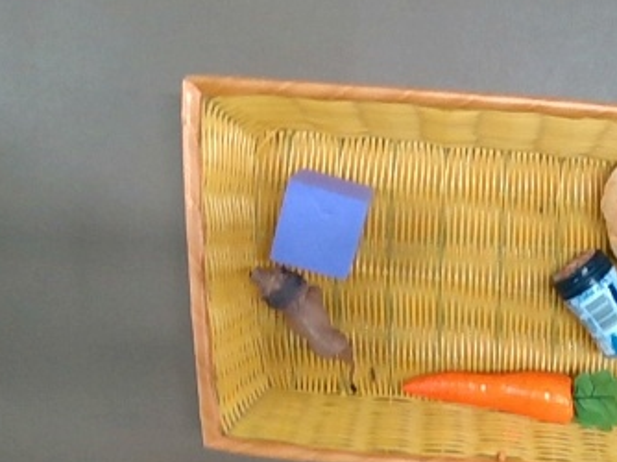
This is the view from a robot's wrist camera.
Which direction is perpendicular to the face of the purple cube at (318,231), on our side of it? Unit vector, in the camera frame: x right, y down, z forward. x=-0.17, y=0.20, z=-0.97
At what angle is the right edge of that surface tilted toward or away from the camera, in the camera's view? 9° toward
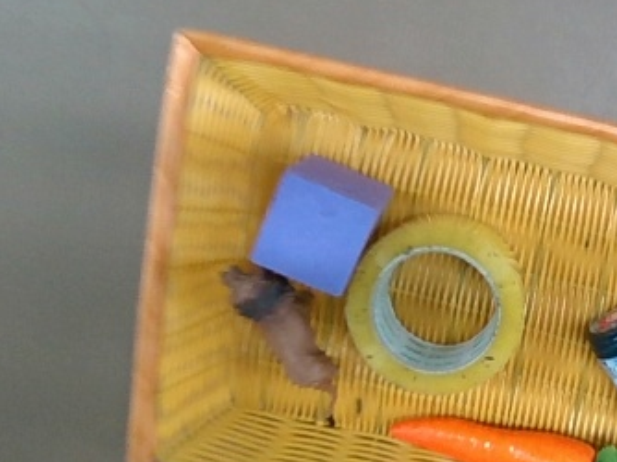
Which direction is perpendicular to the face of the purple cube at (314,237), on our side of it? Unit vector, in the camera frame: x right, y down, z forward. x=-0.25, y=0.21, z=-0.95
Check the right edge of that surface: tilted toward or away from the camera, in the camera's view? Toward
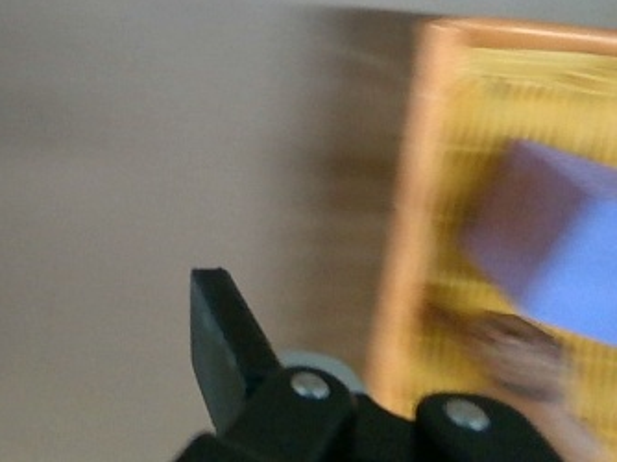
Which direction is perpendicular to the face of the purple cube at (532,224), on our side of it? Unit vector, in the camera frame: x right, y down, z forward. x=-0.83, y=-0.24, z=-0.51
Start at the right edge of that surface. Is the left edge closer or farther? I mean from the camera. Farther
